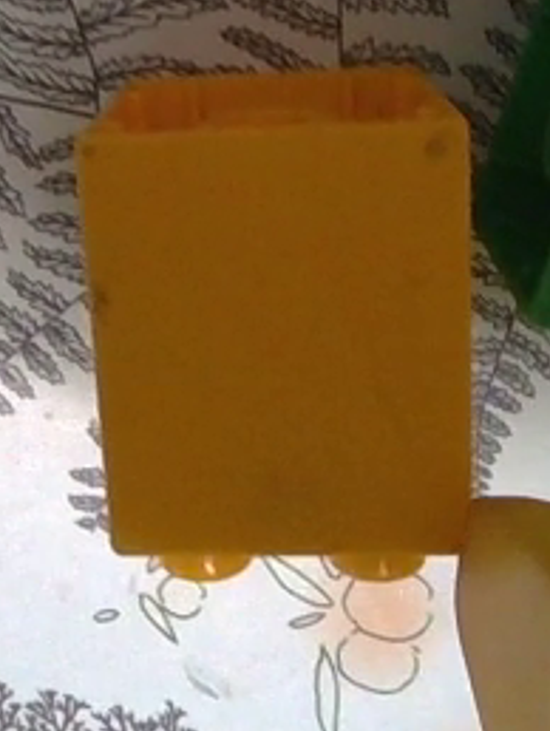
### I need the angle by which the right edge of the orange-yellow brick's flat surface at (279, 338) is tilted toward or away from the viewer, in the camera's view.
2° toward

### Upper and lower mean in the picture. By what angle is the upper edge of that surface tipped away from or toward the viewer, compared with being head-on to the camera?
21° toward

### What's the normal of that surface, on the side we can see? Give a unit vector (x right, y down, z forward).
[-0.04, 0.39, -0.92]

